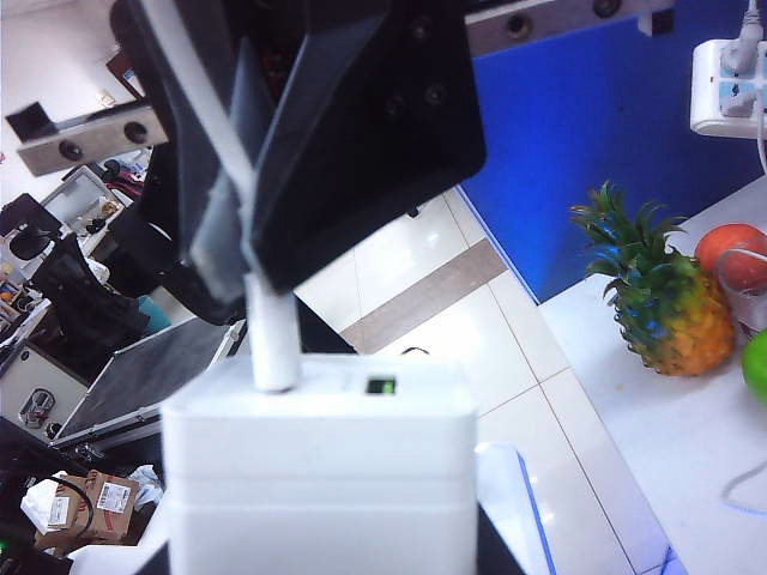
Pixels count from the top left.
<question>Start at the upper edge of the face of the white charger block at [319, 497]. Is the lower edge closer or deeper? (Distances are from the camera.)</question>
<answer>deeper</answer>
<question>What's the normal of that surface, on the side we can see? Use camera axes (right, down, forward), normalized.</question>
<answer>x=0.03, y=0.08, z=-1.00</answer>
